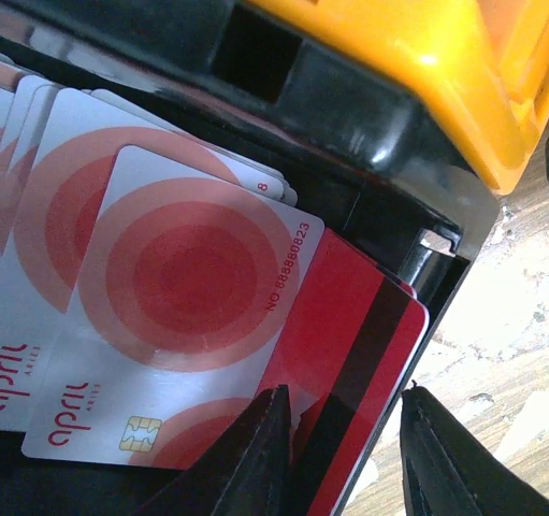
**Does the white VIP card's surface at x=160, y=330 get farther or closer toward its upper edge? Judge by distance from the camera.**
closer

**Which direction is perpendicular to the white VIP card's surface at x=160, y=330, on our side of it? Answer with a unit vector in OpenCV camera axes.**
(0.07, 0.23, -0.97)

